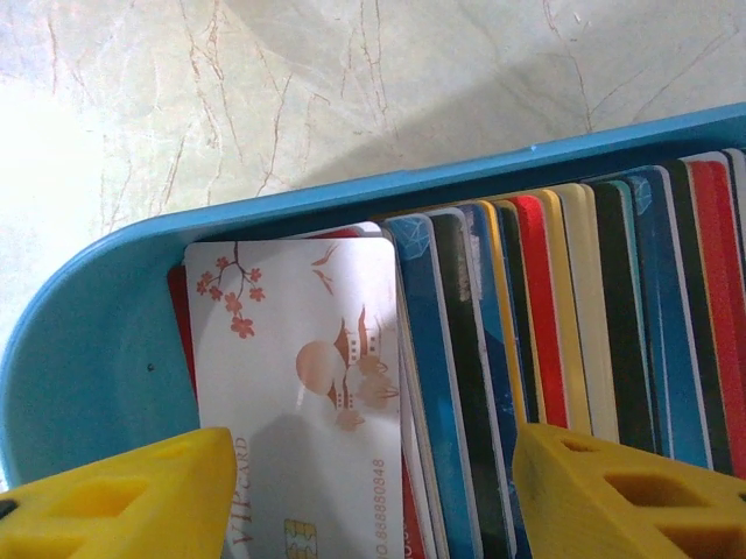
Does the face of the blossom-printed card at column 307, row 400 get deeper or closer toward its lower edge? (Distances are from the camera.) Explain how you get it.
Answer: Normal (right, down, forward): x=-0.28, y=0.13, z=-0.95
Result: Deeper
